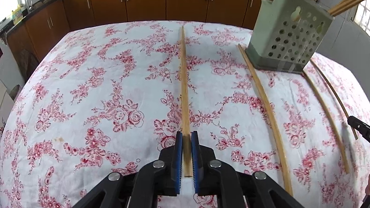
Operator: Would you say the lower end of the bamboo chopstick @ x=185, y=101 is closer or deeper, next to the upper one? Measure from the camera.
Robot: closer
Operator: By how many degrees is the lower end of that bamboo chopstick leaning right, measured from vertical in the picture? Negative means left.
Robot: 2
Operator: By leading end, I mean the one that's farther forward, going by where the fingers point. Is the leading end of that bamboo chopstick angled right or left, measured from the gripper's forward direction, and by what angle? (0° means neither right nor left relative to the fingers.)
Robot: 3° left
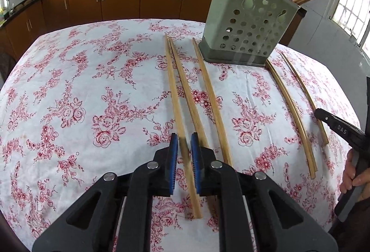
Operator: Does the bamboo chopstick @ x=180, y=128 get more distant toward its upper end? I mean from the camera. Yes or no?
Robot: yes
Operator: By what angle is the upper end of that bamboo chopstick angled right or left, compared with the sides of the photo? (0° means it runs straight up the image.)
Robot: 10° left
